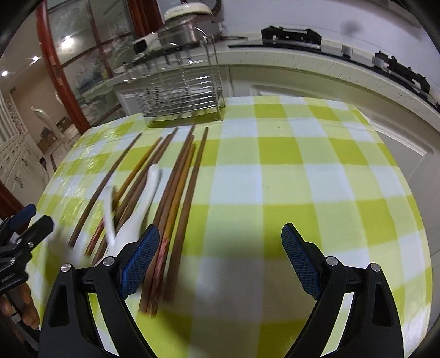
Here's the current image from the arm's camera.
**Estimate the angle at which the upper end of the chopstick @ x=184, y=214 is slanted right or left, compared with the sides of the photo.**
13° right

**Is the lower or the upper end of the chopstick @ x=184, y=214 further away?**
the upper end

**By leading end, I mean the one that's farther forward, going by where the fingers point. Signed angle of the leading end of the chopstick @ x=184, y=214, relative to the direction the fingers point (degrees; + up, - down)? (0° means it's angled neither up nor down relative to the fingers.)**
37

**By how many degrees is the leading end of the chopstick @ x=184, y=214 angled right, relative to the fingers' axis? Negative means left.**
7

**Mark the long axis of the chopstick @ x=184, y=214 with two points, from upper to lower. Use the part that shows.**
x=207, y=127 and x=167, y=301

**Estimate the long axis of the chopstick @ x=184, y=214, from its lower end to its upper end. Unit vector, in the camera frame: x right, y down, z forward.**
[0.10, -0.77, 0.63]

